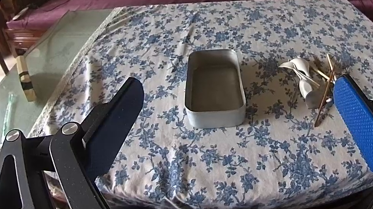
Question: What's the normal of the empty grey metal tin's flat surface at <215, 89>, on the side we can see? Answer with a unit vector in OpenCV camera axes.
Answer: (-0.16, -0.66, -0.74)

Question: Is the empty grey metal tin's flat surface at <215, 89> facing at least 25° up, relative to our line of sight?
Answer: Yes.

